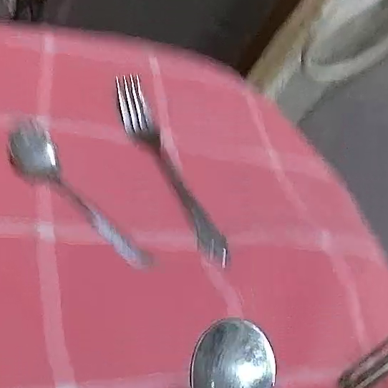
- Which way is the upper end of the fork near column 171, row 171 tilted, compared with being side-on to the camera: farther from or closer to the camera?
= Farther from the camera.
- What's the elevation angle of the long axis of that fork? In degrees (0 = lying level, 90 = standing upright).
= 6 degrees.
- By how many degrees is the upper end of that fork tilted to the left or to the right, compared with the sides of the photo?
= 31 degrees to the left.
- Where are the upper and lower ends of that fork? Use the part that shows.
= column 114, row 79 and column 226, row 266
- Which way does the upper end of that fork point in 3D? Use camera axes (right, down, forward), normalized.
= x=-0.43, y=-0.74, z=0.52
